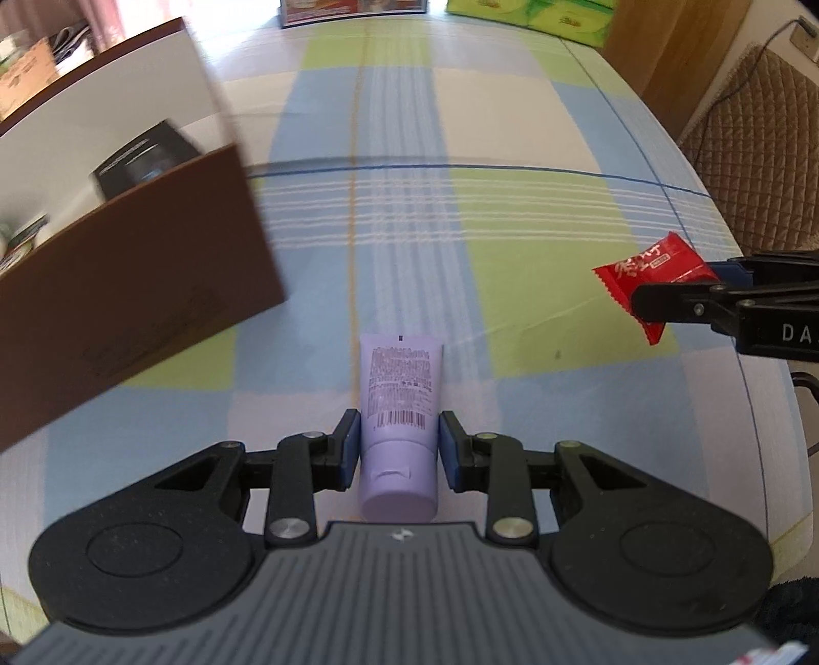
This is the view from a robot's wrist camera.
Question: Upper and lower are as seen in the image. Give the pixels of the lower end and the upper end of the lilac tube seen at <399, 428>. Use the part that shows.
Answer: <399, 522> and <399, 333>

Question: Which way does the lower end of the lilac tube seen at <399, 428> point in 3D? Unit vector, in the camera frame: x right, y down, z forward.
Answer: x=0.02, y=0.76, z=-0.65

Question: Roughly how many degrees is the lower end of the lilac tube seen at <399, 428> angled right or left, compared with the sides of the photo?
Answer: 0°

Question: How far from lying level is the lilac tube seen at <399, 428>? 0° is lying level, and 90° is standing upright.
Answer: 17°

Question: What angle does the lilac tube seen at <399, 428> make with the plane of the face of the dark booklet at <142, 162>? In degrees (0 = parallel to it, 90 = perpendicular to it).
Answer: 16°

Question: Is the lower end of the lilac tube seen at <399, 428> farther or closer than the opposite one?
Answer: closer

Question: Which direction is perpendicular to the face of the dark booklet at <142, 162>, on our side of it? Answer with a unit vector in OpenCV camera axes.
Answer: x=0.08, y=-0.41, z=-0.91

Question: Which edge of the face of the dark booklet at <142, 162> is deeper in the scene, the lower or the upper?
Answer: the upper edge

